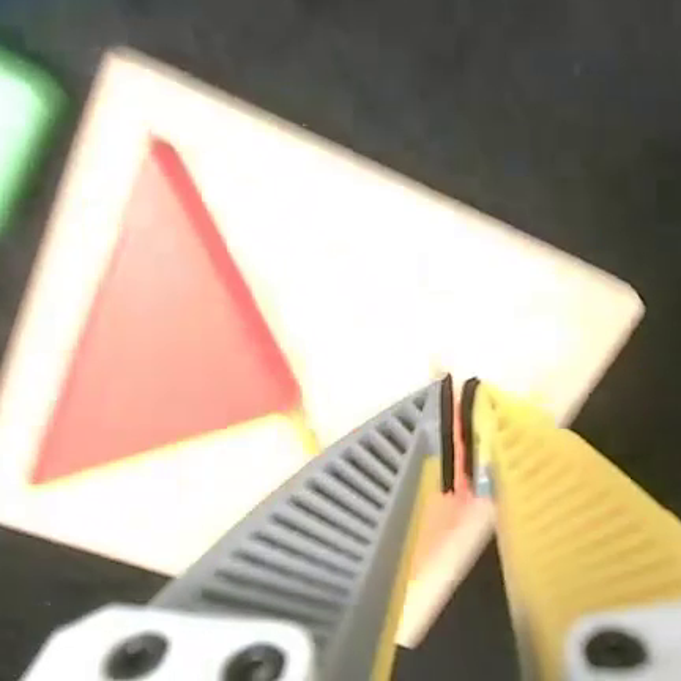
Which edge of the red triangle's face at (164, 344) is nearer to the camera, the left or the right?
Right.
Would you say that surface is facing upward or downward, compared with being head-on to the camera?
Down.
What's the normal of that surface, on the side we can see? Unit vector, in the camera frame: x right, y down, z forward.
(-0.10, 0.41, -0.91)
